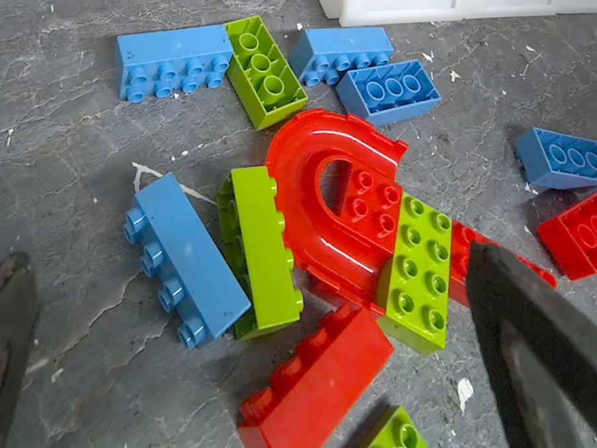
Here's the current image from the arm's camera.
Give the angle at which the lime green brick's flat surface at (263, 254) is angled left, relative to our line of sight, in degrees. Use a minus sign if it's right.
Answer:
-20
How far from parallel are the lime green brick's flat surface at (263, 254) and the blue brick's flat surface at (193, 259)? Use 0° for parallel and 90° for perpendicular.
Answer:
2 degrees.
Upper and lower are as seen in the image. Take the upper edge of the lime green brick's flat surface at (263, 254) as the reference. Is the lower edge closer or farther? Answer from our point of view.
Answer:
Closer.
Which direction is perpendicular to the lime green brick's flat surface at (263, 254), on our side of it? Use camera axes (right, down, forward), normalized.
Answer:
(0.38, -0.32, -0.87)
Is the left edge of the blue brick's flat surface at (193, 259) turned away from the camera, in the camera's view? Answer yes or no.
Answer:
No.
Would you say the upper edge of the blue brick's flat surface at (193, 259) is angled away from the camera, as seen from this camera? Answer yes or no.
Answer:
Yes.
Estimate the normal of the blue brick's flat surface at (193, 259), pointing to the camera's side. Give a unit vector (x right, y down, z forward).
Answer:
(0.36, -0.31, -0.88)
